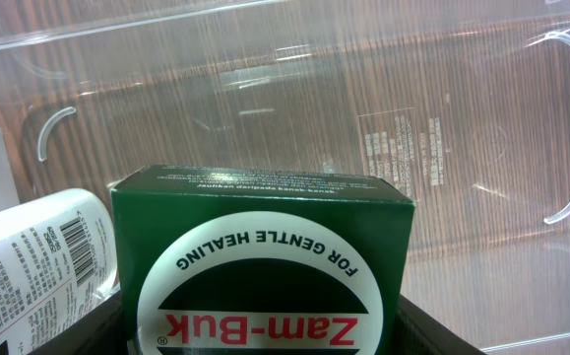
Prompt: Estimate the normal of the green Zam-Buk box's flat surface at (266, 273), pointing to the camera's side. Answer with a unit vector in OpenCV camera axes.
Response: x=0.08, y=0.20, z=-0.98

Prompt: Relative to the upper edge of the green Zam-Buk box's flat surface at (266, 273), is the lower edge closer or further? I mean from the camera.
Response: further

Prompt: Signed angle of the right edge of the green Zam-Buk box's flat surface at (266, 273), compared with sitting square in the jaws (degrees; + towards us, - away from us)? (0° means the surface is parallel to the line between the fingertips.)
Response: -2

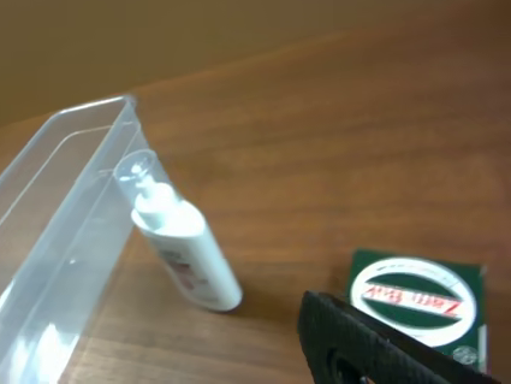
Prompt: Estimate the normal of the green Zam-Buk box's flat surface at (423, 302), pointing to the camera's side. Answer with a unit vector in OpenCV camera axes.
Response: x=-0.24, y=-0.70, z=-0.67

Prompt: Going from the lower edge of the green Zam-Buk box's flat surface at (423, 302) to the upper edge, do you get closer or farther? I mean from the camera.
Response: farther

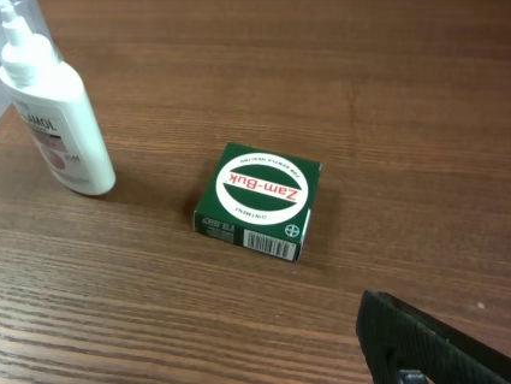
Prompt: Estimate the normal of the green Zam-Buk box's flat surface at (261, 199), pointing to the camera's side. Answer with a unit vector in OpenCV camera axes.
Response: x=0.05, y=-0.58, z=-0.81

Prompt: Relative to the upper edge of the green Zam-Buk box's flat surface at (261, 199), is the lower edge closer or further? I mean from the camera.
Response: closer

